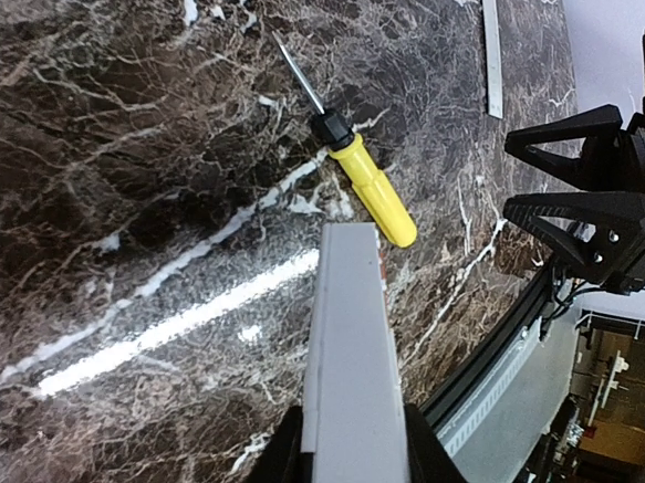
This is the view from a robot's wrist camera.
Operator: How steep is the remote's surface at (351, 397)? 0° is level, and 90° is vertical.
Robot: 73 degrees.
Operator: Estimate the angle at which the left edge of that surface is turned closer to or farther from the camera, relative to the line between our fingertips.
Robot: 2 degrees closer to the camera.
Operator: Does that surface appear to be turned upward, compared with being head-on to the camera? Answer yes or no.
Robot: Yes.
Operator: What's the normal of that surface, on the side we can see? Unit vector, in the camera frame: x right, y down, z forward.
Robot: (-0.02, -0.84, -0.54)
